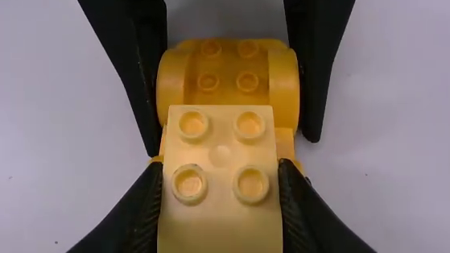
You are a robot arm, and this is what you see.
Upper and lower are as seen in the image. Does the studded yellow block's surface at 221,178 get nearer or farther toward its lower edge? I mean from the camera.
nearer
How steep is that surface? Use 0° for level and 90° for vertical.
4°
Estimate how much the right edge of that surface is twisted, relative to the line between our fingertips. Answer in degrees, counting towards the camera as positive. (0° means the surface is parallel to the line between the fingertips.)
2
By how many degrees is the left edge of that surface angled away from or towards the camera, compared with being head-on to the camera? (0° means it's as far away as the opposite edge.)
2° away
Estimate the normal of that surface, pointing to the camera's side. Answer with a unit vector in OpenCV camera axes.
x=-0.03, y=-0.39, z=-0.92
